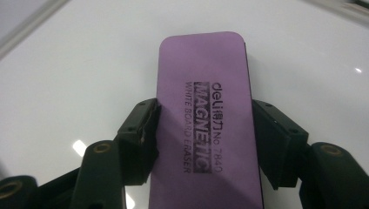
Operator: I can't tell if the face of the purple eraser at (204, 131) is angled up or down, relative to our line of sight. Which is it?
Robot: up
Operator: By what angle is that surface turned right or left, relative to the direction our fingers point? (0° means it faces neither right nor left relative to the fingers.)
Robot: left by 9°
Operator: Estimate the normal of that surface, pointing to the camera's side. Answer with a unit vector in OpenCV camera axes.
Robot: (-0.11, -0.30, -0.95)
